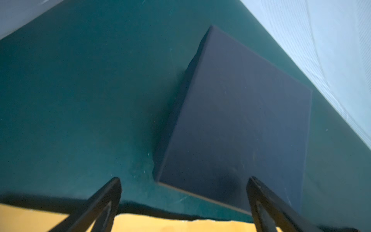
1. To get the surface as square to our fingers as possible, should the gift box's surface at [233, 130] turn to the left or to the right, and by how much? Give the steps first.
Normal (right, down, forward): x=0.29, y=-0.16, z=-0.94
Fingers: x=-0.01, y=-0.47, z=0.88
Result: turn it 21 deg to the left
